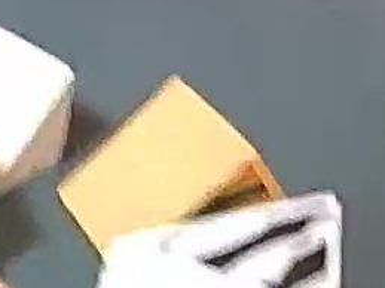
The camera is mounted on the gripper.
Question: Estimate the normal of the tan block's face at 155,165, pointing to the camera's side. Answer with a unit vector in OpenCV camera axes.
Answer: (-0.39, -0.49, -0.78)

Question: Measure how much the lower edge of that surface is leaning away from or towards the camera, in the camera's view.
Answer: 31° towards

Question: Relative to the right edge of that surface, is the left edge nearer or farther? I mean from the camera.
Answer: farther

